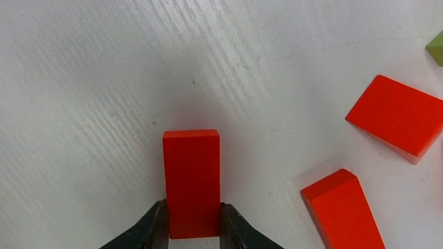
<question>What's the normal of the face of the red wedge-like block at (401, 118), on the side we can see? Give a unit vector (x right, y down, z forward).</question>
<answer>(-0.46, -0.08, -0.89)</answer>
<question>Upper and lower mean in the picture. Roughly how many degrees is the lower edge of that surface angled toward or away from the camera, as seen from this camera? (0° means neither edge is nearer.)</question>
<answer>5 degrees toward.</answer>
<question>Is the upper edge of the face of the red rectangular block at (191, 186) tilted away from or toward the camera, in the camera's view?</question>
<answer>Toward.</answer>
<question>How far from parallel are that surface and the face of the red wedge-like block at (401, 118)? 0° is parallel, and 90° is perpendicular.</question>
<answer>38 degrees.</answer>
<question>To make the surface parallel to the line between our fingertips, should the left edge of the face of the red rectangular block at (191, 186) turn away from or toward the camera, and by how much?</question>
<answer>Turn it 4 degrees away from the camera.</answer>
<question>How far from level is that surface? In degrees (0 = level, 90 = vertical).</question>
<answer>2 degrees.</answer>
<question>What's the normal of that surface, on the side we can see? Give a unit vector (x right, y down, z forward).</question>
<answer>(0.15, 0.17, -0.97)</answer>
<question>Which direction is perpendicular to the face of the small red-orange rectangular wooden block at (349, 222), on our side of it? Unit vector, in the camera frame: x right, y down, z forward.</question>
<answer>(0.11, 0.20, -0.97)</answer>
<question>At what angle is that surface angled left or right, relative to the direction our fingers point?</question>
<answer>3 degrees right.</answer>
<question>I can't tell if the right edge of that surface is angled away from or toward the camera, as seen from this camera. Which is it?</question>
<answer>Away.</answer>
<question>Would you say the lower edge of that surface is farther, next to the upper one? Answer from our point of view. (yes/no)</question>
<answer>Yes.</answer>
